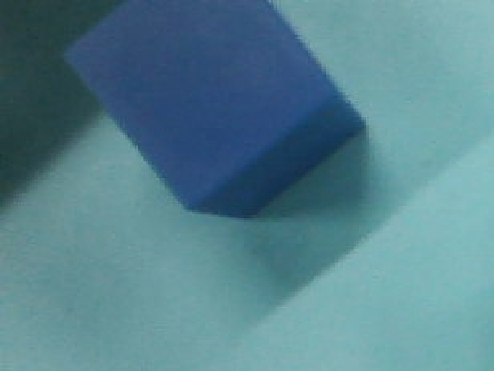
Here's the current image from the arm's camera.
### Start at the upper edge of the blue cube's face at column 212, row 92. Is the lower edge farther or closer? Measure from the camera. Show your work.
Normal (right, down, forward): (-0.21, -0.11, -0.97)
Result: Closer

